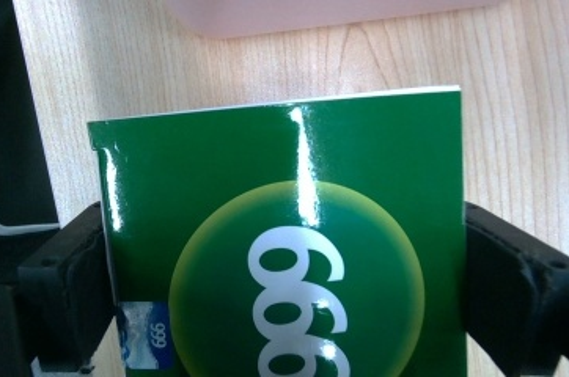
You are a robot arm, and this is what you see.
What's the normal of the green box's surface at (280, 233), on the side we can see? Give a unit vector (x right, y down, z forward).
x=0.06, y=0.13, z=-0.99

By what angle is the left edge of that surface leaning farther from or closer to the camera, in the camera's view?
closer to the camera by 3 deg

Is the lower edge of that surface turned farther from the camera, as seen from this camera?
yes

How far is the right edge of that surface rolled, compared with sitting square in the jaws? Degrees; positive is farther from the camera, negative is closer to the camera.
-3

